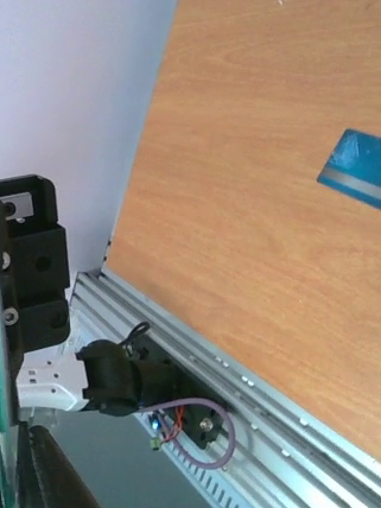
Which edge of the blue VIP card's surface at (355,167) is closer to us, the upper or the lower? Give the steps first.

Normal (right, down, forward): [-0.75, -0.10, -0.66]
Result: The lower edge.

